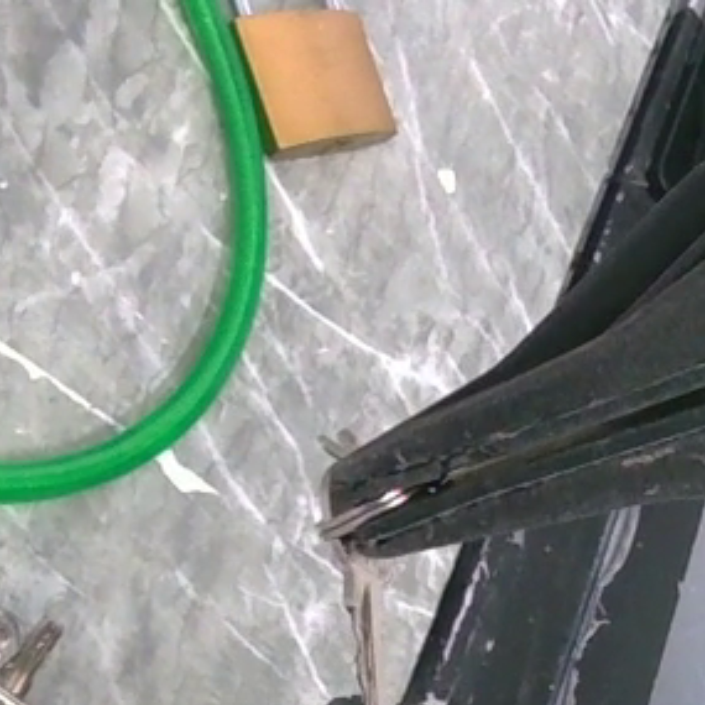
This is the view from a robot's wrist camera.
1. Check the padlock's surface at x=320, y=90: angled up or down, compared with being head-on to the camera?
Up.
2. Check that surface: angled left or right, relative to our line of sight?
Right.
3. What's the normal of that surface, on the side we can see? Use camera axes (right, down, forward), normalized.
[0.60, -0.22, -0.77]
